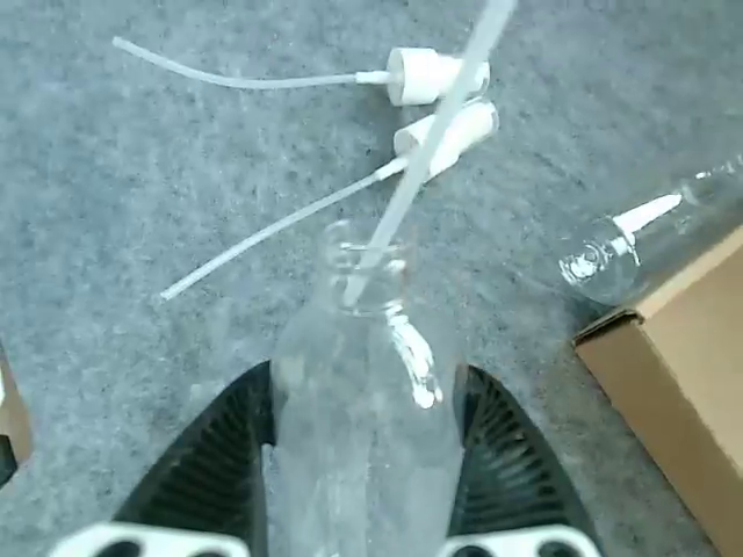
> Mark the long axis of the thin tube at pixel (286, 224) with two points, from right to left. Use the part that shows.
(405, 159) and (159, 292)
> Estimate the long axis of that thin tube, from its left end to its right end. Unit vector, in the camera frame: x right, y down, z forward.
(0.81, -0.50, 0.31)
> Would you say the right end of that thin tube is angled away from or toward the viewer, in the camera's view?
Away
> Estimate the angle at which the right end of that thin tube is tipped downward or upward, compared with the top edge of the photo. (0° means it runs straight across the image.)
28° up
